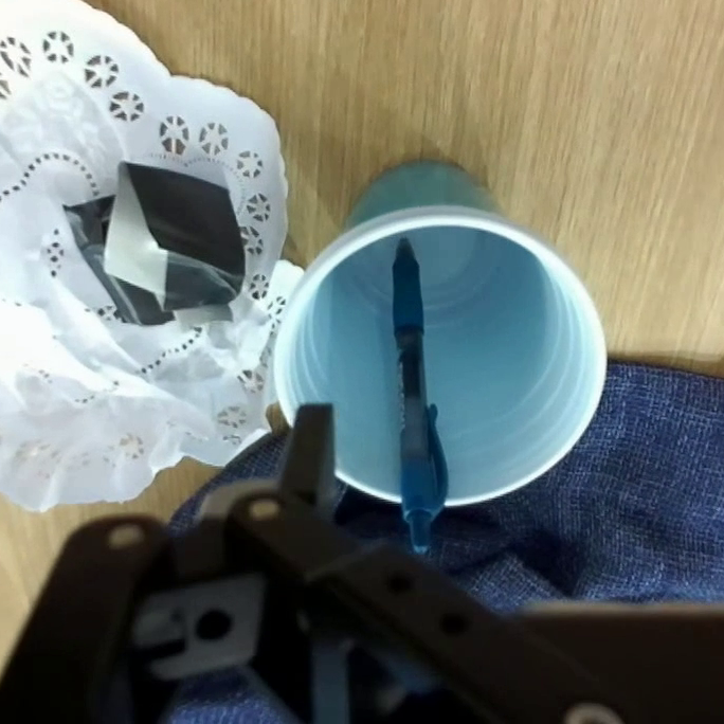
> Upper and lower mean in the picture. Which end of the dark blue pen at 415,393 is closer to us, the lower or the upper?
lower
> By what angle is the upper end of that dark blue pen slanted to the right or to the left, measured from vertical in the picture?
5° left
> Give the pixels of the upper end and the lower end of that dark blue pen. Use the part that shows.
401,239 and 429,551
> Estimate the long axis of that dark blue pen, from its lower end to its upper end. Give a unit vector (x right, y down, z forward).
[-0.03, -0.77, 0.64]
